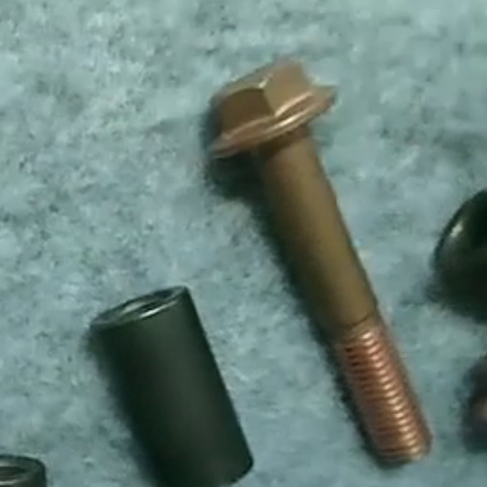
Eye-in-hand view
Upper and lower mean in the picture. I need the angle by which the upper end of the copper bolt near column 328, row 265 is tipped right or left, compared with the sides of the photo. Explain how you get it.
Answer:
Ends: upper column 250, row 73; lower column 409, row 461
Result: 22° left
